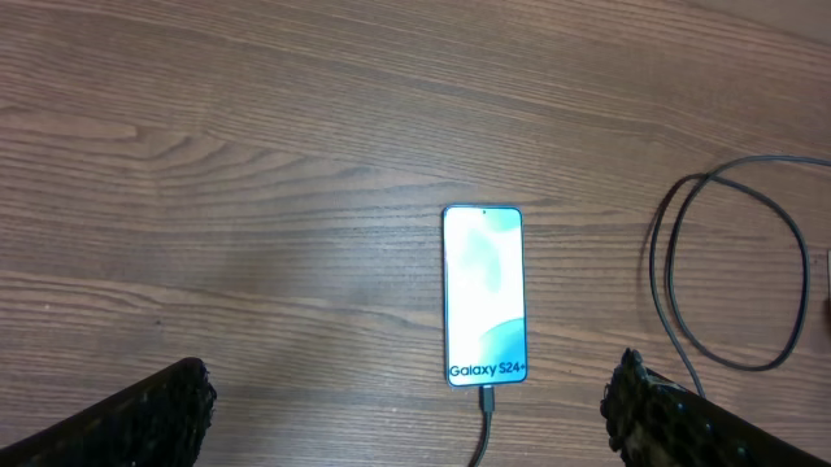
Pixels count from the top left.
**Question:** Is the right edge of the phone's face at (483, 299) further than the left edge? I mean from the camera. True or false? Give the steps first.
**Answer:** Normal (right, down, forward): x=0.20, y=-0.11, z=-0.97
Result: True

